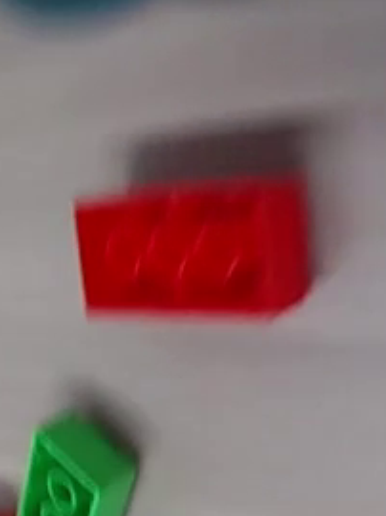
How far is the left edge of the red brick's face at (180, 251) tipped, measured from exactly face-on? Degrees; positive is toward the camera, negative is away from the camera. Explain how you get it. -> Normal (right, down, forward): (-0.58, 0.18, -0.79)
Result: -37
